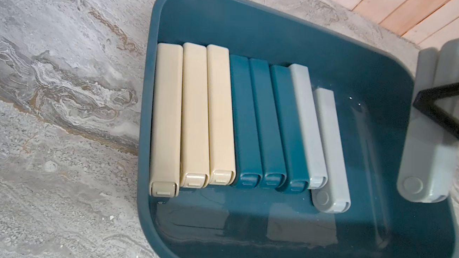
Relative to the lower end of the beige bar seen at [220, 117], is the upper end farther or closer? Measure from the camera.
farther

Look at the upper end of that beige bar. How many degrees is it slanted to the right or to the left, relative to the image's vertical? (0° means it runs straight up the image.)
3 deg to the left

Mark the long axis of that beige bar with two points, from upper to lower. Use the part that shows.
[216, 44] and [224, 185]

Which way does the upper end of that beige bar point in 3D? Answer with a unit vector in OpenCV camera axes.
[-0.07, -0.94, 0.34]

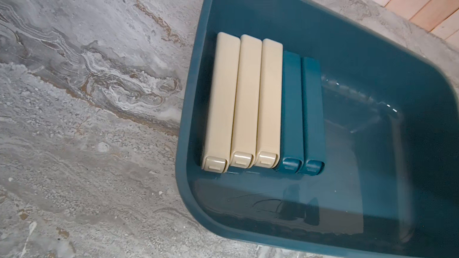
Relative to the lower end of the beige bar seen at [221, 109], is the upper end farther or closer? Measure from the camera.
farther

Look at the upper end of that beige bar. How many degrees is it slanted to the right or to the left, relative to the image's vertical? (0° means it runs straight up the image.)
7 deg to the right

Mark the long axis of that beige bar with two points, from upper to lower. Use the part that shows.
[229, 33] and [214, 172]

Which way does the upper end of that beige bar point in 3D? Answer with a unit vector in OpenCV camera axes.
[0.11, -0.91, 0.41]

